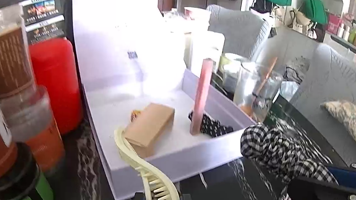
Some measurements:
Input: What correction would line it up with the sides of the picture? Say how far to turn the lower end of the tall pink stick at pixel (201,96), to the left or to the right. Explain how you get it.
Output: Ends: lower (193,135); upper (209,58)
Result: turn it to the right by 12°
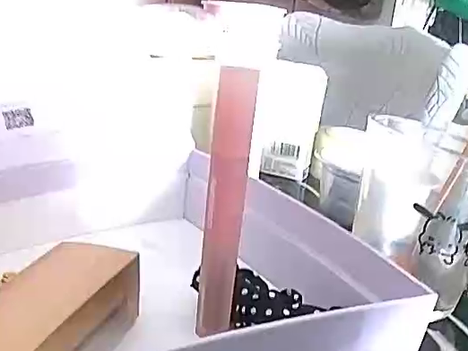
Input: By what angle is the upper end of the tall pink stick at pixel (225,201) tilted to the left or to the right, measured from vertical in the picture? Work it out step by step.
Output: Ends: upper (239,67); lower (211,338)
Result: to the right by 6°
